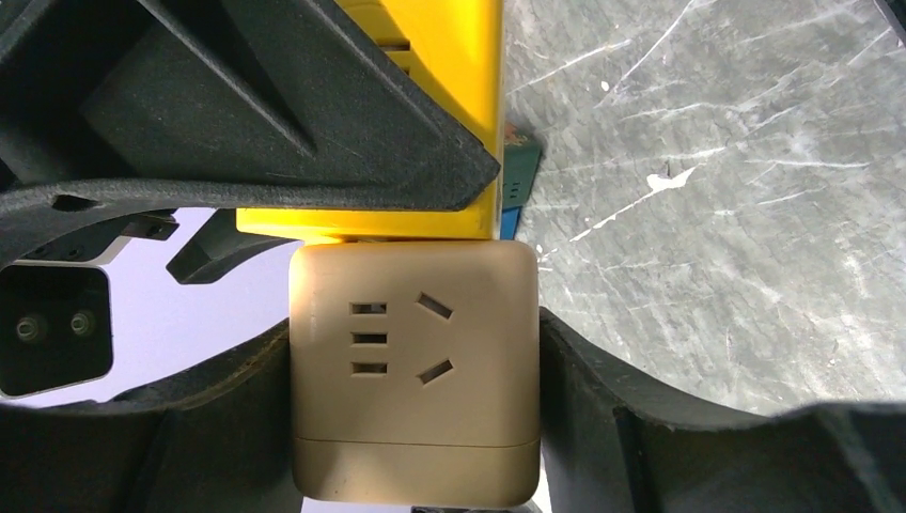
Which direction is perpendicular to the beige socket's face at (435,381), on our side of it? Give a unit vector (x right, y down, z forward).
(-0.07, -0.01, -1.00)

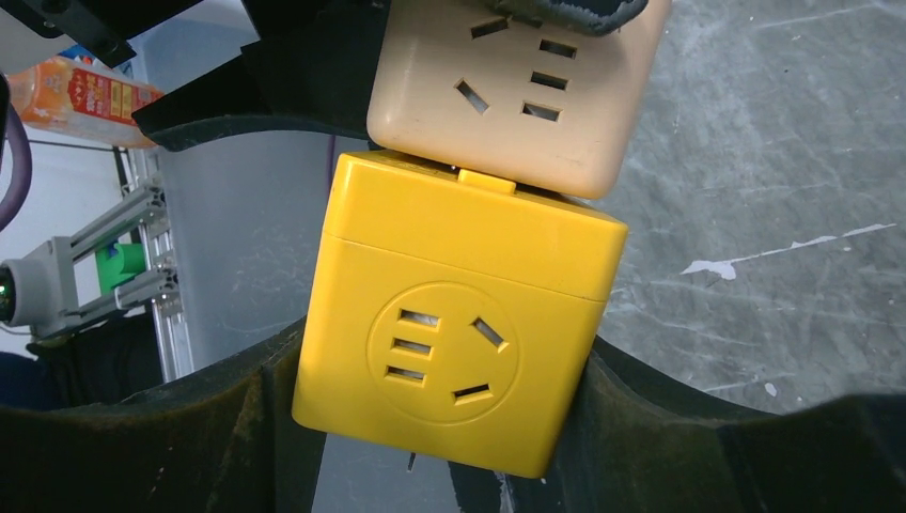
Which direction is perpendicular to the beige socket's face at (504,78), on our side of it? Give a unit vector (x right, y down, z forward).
(-0.07, 0.19, -0.98)

